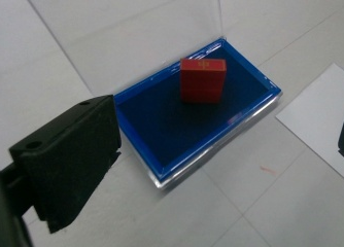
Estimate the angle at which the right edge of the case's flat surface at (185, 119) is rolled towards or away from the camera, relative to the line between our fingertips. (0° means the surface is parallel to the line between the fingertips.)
Away by 6°
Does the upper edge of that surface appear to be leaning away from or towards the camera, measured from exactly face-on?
Away
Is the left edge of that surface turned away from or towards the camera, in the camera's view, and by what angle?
Away by 1°
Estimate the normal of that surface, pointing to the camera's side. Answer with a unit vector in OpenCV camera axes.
(-0.06, -0.47, -0.88)
